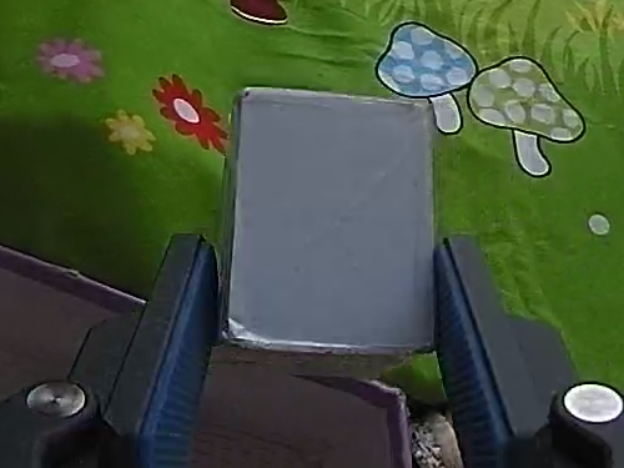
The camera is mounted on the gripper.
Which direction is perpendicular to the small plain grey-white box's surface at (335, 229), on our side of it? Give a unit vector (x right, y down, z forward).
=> (0.15, -0.32, -0.94)
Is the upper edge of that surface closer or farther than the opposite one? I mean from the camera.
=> Farther.
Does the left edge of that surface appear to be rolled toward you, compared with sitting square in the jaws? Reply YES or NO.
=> YES
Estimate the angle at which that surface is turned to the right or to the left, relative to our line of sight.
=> 11° right.
